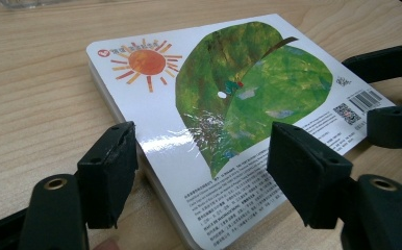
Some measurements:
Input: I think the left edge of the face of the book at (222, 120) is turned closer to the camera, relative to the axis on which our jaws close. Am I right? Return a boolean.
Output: True
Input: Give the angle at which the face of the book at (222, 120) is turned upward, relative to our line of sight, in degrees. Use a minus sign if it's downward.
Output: 36
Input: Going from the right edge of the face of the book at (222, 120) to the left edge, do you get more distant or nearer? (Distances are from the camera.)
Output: Nearer.
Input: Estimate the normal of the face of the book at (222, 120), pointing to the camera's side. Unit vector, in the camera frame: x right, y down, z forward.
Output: (0.23, -0.54, -0.81)
